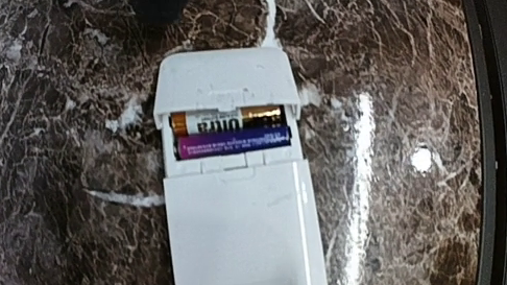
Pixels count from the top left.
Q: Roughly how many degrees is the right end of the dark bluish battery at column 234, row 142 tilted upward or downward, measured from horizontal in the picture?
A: up by 7°
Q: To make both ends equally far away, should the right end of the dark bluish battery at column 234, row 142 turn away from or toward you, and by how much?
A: turn it toward me by 2°
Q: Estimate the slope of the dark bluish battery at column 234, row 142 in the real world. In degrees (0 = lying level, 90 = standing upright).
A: 0°
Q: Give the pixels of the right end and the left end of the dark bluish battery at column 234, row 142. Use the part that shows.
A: column 290, row 135 and column 177, row 149
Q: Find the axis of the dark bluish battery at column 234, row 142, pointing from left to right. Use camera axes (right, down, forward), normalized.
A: [0.99, -0.12, 0.08]
